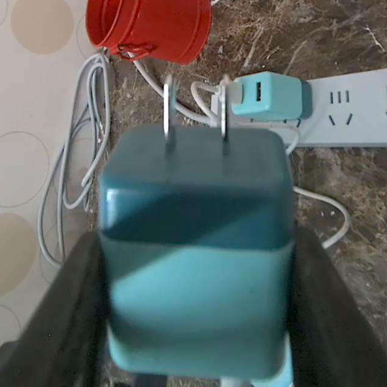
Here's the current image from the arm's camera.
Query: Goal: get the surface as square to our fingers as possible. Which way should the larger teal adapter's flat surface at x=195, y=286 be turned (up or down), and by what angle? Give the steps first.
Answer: Normal (right, down, forward): (-0.10, 0.55, -0.83)
Fingers: (0.02, -0.75, 0.67)
Result: turn it down by 15°
